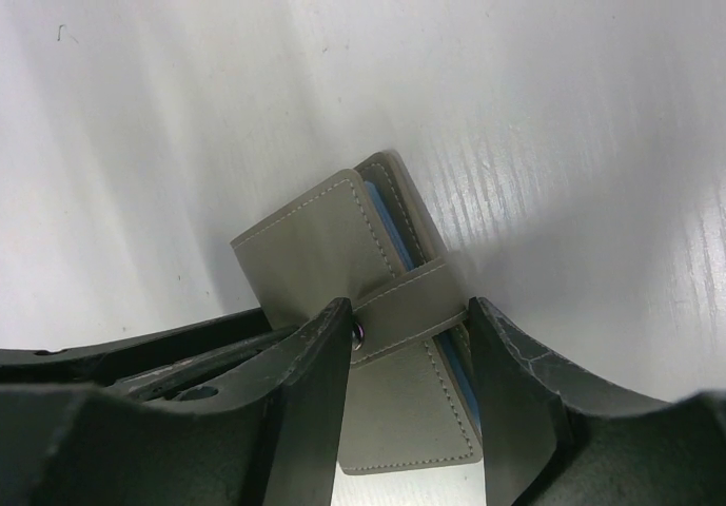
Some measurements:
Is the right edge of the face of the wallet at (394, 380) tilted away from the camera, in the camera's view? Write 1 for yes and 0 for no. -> 0
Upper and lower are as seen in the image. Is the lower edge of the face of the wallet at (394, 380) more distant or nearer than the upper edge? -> More distant.
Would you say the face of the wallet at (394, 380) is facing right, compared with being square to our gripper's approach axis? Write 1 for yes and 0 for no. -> 0
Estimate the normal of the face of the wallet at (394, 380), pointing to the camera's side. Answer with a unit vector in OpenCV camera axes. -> (-0.55, 0.21, -0.81)
